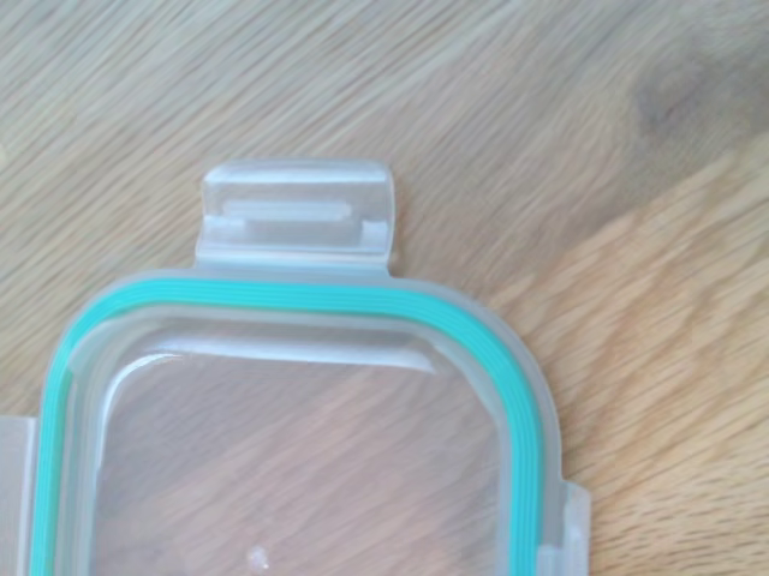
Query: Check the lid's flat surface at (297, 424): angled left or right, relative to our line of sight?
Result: left
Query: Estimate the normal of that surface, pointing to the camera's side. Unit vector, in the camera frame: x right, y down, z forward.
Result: [-0.33, -0.05, -0.94]
